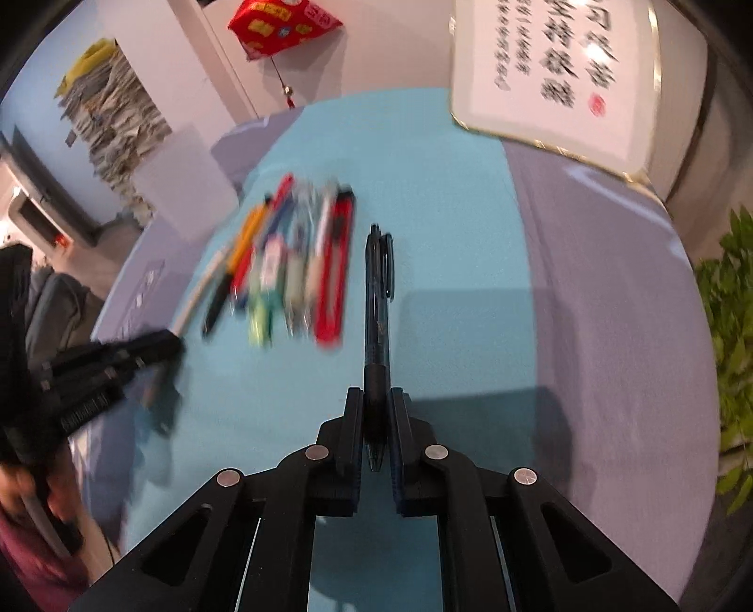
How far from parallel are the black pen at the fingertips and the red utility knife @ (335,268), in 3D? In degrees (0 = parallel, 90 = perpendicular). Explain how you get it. Ends: upper (380,224); lower (373,471)
Axis, lower to upper (right, down, forward): (0.02, -0.82, 0.57)
Other ends: upper (345,190); lower (326,346)
Other axis, lower to upper: (0.03, -0.89, 0.46)
Result: 7°.
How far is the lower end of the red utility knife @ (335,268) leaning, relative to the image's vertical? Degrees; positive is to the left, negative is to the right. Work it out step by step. Ends: lower (326,346); upper (345,190)
Result: 7
